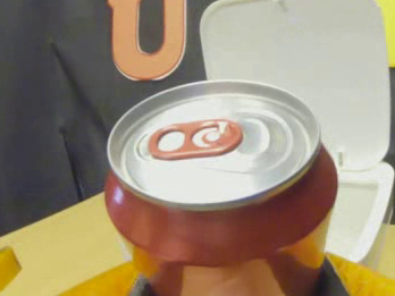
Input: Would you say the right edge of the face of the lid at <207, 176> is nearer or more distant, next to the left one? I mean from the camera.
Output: nearer
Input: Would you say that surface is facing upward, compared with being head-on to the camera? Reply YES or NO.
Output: YES
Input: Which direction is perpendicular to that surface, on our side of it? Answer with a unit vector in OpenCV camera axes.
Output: [-0.16, -0.63, -0.76]
